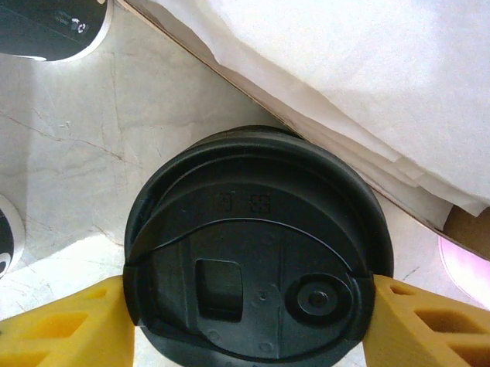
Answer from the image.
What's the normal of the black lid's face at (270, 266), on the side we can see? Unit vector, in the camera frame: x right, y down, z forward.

[-0.16, 0.24, -0.96]

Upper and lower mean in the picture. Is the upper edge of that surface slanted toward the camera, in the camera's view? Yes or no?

Yes.

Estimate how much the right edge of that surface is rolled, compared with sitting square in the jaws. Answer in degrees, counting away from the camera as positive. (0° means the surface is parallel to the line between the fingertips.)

-9

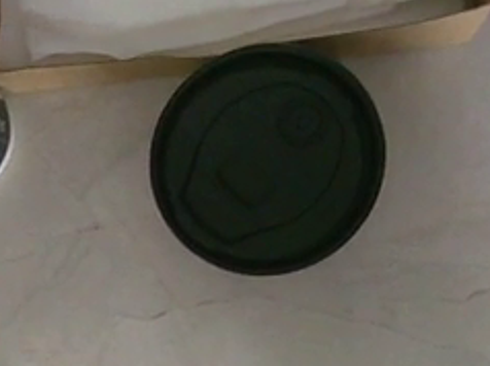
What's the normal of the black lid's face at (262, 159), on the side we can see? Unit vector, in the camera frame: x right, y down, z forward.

[-0.06, 0.02, -1.00]

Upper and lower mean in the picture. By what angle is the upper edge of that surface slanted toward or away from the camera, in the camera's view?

0°.

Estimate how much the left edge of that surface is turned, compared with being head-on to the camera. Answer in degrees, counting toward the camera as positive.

-2

